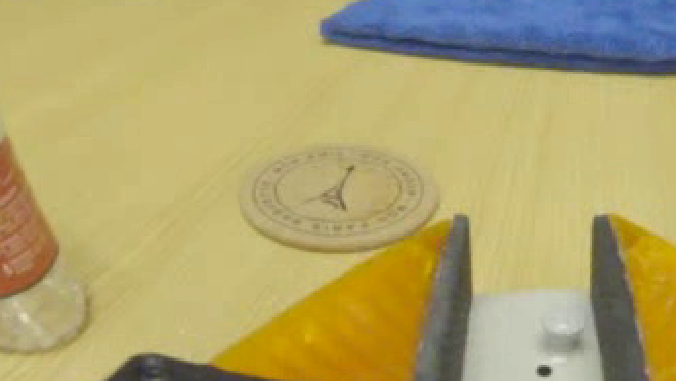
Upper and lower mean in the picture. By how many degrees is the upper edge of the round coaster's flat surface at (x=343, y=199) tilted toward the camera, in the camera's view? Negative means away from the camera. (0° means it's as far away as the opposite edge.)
-55

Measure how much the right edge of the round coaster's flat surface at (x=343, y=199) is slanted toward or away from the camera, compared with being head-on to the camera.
Toward by 7 deg

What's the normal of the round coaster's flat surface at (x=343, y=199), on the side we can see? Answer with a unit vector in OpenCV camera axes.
[-0.07, -0.83, -0.56]

